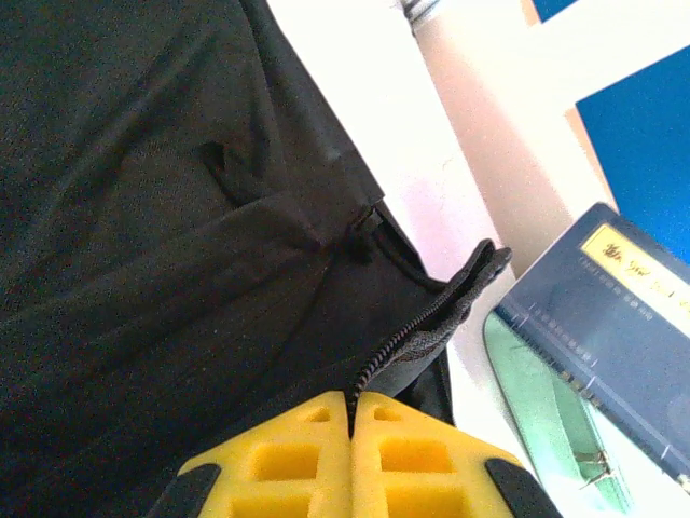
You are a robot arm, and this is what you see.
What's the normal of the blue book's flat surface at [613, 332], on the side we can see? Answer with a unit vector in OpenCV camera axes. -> [0.10, -0.48, -0.87]
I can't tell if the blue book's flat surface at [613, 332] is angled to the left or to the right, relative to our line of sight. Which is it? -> to the right
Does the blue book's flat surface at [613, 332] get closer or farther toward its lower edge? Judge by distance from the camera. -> closer
